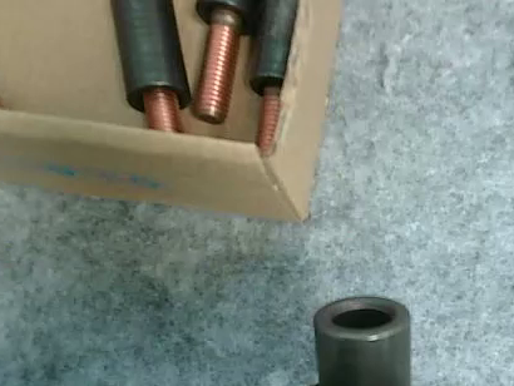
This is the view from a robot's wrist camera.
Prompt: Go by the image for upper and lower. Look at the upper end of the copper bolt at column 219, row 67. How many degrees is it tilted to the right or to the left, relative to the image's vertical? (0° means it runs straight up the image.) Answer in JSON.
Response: {"direction": "right", "degrees": 10}

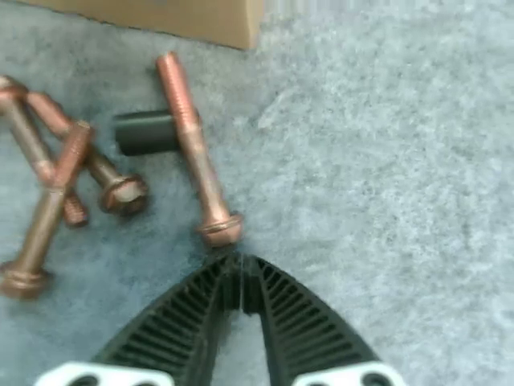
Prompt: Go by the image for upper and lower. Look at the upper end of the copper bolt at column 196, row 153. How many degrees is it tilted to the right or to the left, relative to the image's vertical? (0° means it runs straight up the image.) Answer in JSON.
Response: {"direction": "left", "degrees": 17}

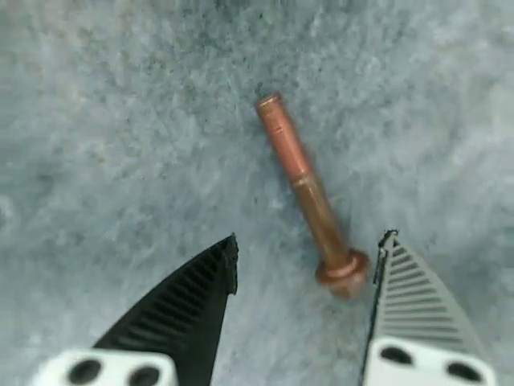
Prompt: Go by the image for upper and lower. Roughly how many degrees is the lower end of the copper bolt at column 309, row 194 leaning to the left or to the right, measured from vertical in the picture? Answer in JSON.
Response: {"direction": "right", "degrees": 24}

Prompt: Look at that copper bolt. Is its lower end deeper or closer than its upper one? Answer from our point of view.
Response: Deeper.

